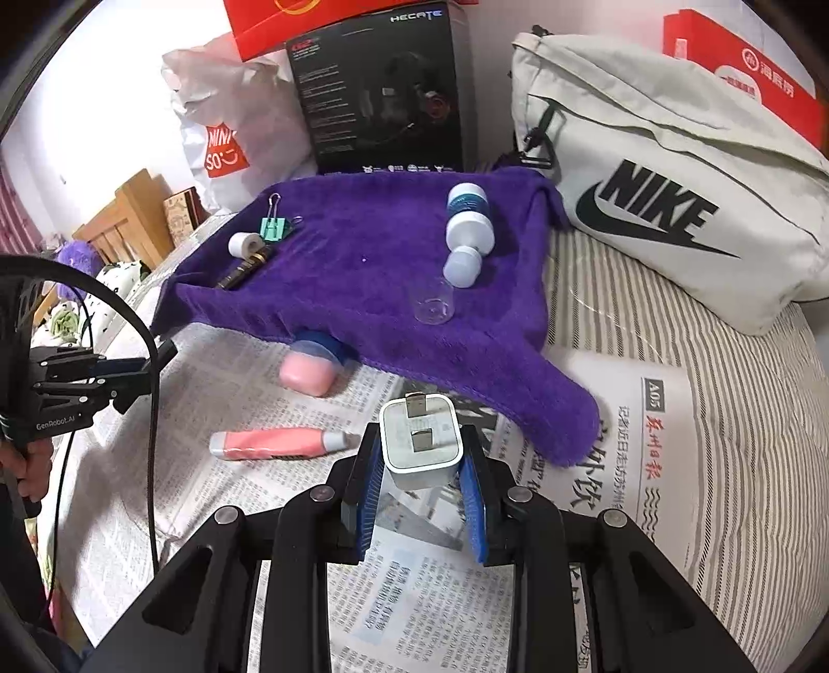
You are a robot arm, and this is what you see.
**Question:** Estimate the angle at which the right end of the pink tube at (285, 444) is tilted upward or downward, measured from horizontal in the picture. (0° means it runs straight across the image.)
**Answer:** Up by 2°

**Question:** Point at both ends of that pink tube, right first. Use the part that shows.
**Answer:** (361, 439) and (209, 445)

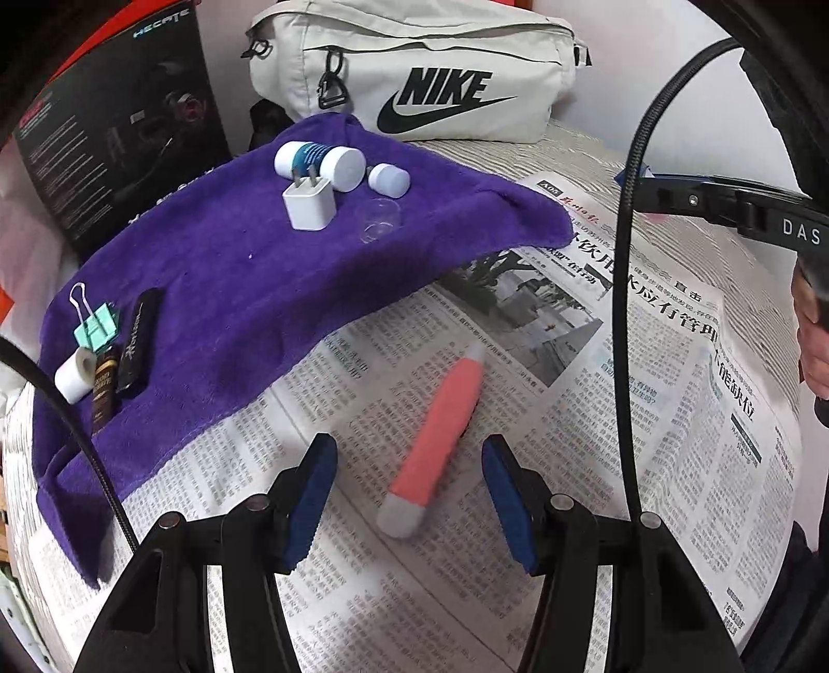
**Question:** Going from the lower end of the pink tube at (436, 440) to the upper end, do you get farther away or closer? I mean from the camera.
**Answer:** Farther away

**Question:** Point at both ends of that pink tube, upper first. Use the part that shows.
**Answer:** (479, 342) and (389, 536)

